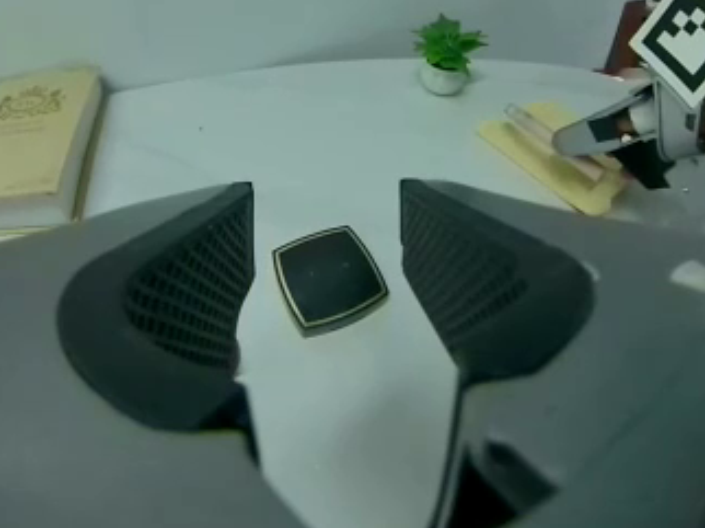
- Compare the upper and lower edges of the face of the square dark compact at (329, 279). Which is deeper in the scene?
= Upper
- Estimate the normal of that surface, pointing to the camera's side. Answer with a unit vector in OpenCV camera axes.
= (0.09, -0.46, -0.88)
